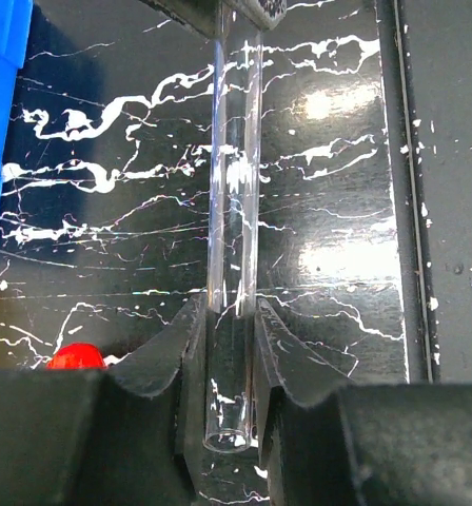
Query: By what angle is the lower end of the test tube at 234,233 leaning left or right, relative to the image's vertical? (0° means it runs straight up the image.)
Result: 2° left
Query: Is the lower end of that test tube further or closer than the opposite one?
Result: closer
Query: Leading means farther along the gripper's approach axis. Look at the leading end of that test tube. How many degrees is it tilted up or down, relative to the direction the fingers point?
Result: 37° up
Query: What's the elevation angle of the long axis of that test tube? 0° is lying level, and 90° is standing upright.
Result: 2°
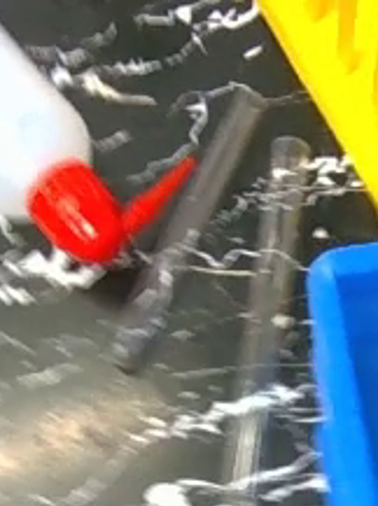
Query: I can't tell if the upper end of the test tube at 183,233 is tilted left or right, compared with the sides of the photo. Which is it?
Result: right
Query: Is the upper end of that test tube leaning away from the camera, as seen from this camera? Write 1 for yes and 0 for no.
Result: 1
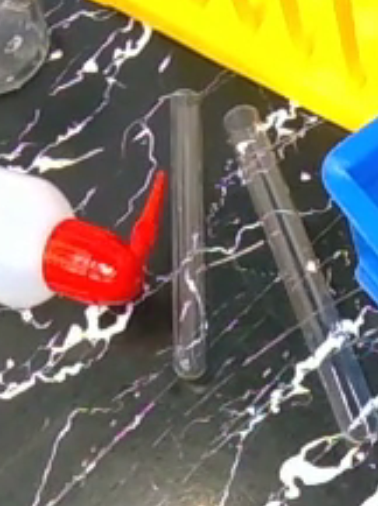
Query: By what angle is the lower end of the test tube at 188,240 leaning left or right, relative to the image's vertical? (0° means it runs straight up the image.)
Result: 1° right
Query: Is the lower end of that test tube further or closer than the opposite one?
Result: closer
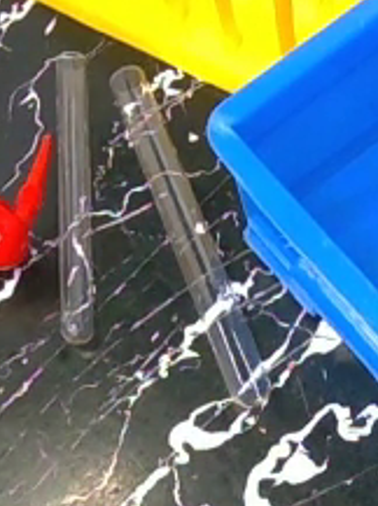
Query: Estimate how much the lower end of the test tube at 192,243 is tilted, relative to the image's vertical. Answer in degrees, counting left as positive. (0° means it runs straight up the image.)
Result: -22
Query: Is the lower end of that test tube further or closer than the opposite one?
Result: closer
